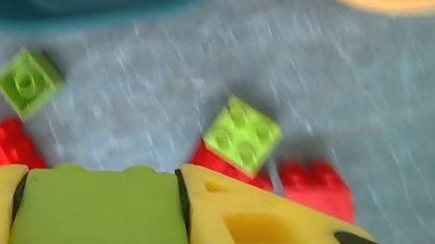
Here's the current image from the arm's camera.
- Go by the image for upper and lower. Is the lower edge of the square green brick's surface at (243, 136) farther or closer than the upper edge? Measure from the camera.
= farther
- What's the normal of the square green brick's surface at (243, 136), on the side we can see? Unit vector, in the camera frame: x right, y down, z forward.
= [-0.04, 0.19, -0.98]
